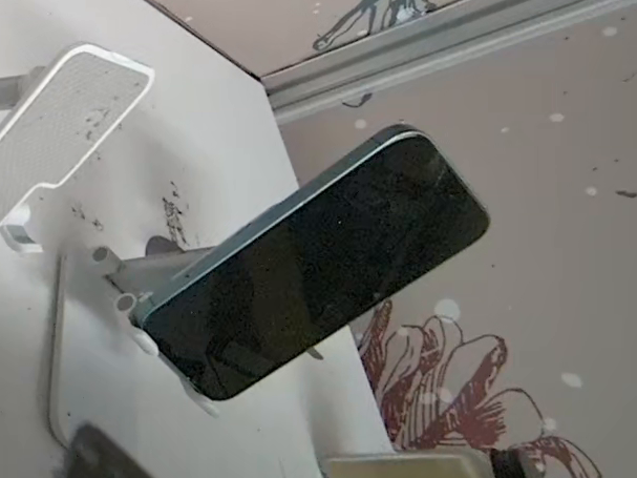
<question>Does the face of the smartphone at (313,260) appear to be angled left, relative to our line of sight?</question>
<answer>No</answer>
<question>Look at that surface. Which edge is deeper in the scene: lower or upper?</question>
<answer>The lower edge</answer>
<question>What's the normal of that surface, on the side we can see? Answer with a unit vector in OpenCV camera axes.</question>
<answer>x=0.49, y=0.53, z=-0.69</answer>
